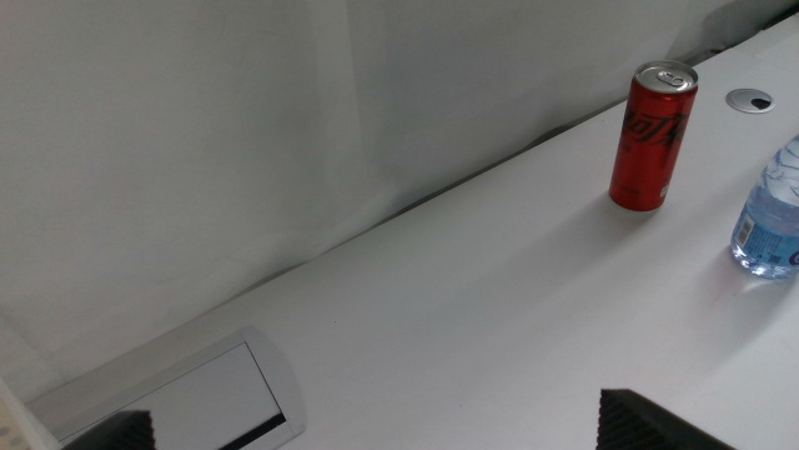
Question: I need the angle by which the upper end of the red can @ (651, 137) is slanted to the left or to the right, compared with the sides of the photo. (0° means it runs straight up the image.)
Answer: Right by 15°.

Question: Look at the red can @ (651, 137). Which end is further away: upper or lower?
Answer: Lower.

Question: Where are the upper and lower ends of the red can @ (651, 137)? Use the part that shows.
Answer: (671, 61) and (632, 209)

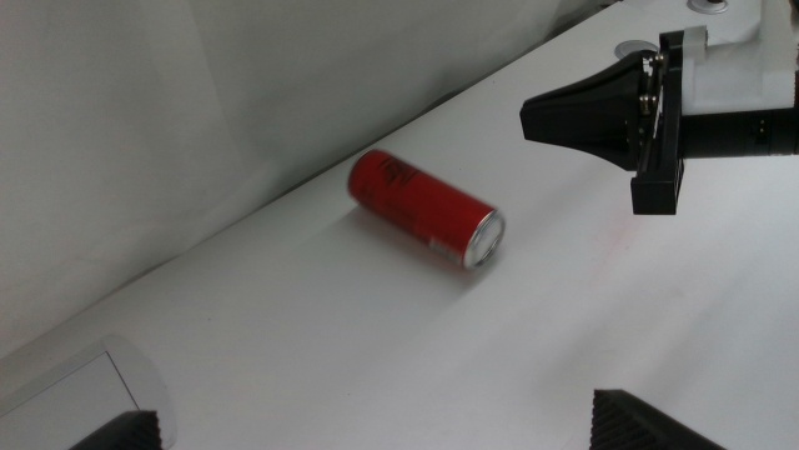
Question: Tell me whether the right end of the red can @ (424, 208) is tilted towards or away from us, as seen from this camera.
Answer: Towards.

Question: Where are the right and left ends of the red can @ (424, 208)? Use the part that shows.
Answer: (494, 250) and (354, 165)

